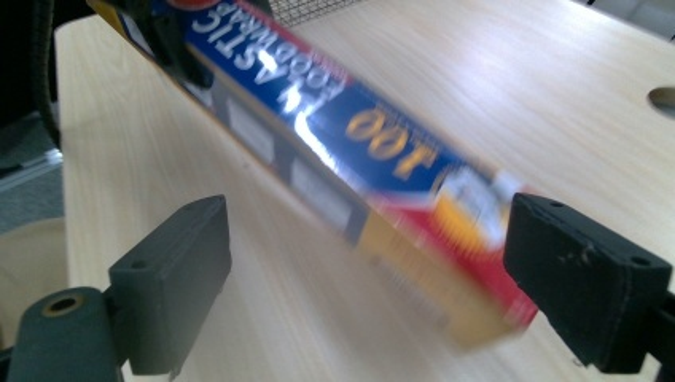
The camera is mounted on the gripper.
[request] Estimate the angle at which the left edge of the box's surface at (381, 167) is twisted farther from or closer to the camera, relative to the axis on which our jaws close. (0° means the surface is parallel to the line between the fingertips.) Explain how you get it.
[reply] Normal (right, down, forward): [-0.01, -0.39, -0.92]
Line between the fingertips: [1.00, 0.01, 0.01]
Result: 1 degree farther from the camera.
